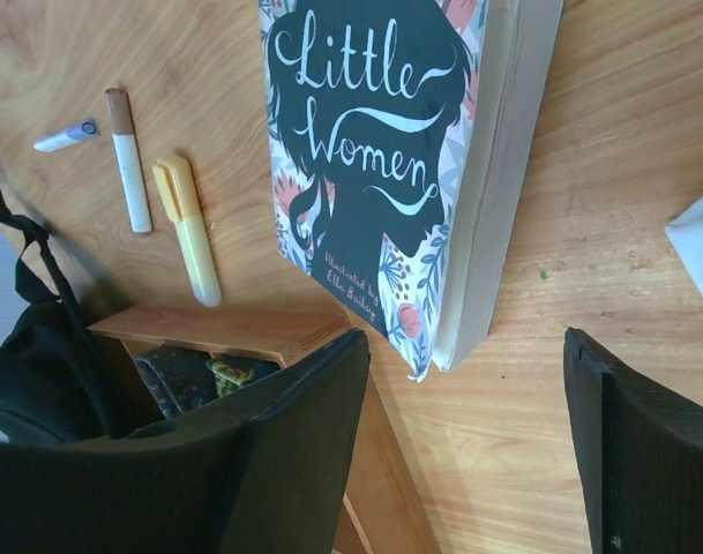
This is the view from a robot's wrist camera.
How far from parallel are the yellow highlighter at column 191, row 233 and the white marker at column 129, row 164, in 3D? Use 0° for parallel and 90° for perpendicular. 12 degrees
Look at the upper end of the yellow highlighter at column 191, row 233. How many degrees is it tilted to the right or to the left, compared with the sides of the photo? To the left by 16 degrees
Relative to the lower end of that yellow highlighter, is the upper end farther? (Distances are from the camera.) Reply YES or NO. NO
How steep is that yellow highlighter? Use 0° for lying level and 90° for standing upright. 2 degrees
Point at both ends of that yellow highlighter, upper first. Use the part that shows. column 168, row 156 and column 212, row 306
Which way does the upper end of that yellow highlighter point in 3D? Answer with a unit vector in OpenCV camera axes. (-0.08, -0.82, -0.56)
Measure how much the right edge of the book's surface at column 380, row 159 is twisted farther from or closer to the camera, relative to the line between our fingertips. Closer to the camera by 41 degrees
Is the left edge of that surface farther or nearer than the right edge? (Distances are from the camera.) Farther
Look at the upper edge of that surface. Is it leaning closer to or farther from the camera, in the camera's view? Closer to the camera
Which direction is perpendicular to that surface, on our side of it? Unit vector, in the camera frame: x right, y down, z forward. (-0.81, 0.34, -0.48)
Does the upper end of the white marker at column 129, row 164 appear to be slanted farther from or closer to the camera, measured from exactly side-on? Closer to the camera
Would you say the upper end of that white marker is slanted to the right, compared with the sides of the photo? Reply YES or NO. NO
